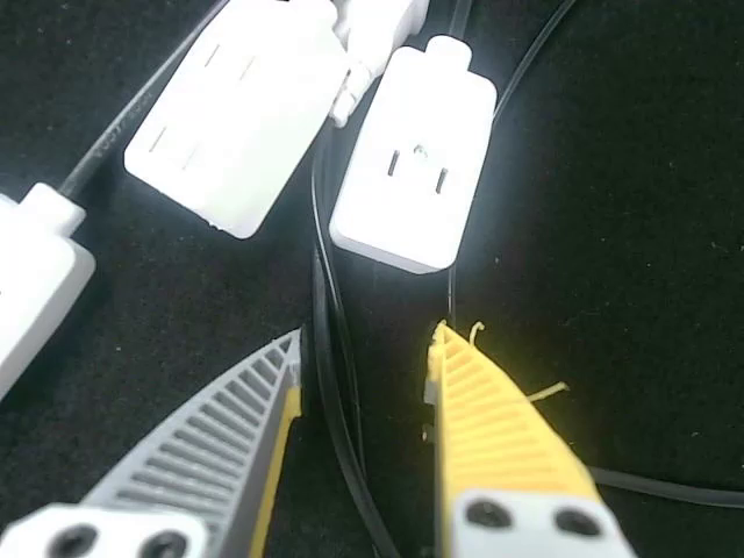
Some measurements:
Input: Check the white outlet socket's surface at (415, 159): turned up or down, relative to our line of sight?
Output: Up.
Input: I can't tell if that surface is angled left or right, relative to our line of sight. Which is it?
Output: Right.
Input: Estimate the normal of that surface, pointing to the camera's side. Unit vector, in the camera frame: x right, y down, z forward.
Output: [0.17, -0.10, -0.98]
